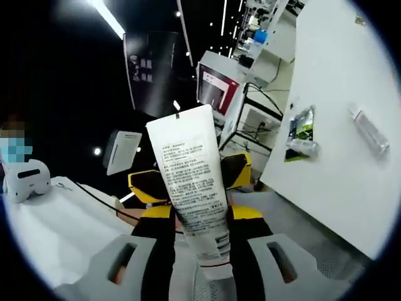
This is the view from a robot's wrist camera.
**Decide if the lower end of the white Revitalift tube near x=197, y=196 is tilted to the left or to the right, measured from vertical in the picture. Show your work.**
Ends: lower x=219, y=280; upper x=178, y=109
Result: right

